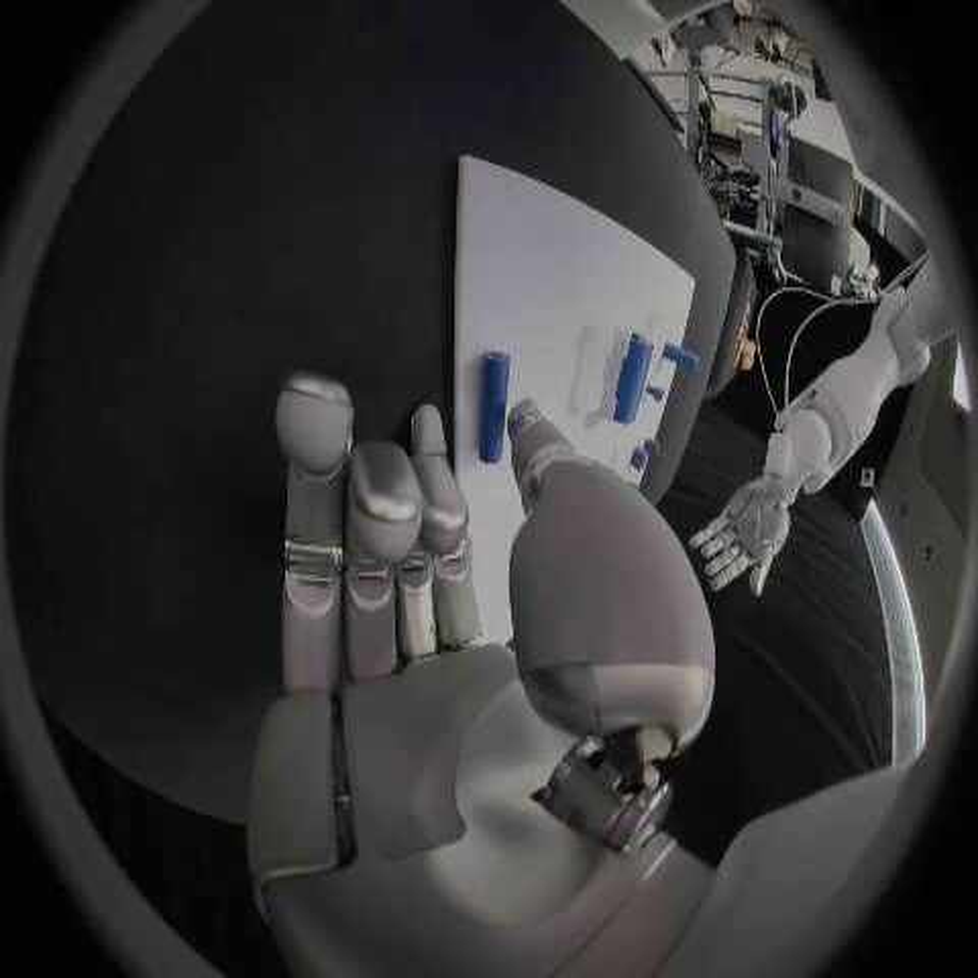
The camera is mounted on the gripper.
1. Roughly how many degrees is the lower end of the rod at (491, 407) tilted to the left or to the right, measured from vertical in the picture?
4° left.
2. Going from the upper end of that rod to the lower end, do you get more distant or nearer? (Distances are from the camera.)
More distant.
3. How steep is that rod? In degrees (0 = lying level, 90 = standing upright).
1°.
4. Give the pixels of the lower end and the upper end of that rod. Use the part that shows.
(487, 463) and (496, 351)
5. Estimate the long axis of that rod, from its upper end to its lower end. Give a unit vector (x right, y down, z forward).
(-0.09, 0.79, 0.61)
